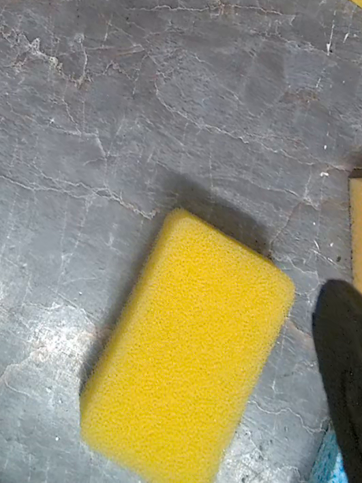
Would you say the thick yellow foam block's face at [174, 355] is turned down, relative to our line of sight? yes
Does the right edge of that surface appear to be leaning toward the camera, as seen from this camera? no
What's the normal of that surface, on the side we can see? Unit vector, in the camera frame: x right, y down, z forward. (0.21, 0.29, -0.93)
